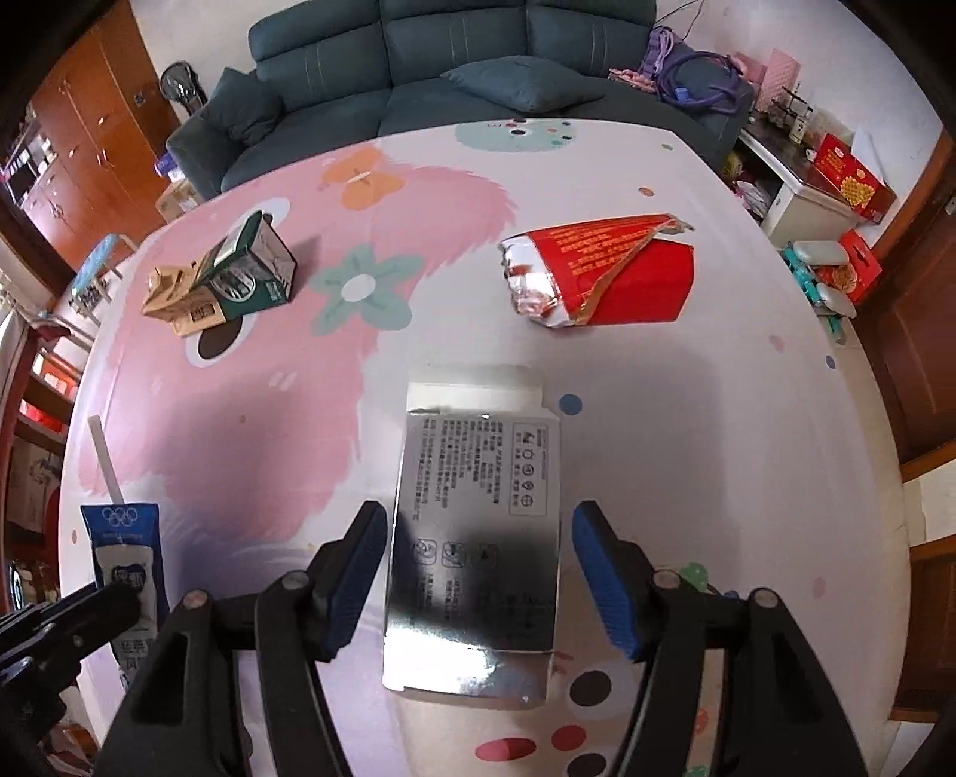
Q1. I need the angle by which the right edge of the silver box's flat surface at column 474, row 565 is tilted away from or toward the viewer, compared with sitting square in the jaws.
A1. 1° toward

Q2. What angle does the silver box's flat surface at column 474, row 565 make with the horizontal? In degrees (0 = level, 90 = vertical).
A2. 4°

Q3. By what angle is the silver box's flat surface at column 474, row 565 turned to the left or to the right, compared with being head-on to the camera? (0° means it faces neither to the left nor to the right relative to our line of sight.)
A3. 2° left

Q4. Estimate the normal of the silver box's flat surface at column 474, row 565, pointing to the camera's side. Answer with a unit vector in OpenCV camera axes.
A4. (-0.02, -0.49, -0.87)

